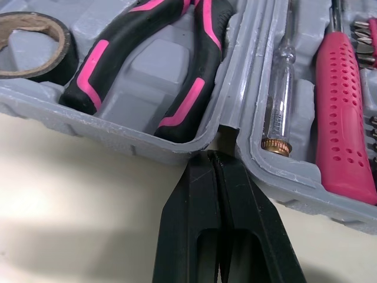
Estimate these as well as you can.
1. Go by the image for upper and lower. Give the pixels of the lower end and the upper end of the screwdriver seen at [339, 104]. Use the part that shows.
[347, 202] and [330, 1]
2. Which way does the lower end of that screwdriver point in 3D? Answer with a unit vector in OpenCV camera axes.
(-0.26, 0.83, -0.50)
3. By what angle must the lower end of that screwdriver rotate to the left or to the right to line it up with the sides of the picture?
Turn it left by 5°.
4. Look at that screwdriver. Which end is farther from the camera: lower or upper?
Upper.
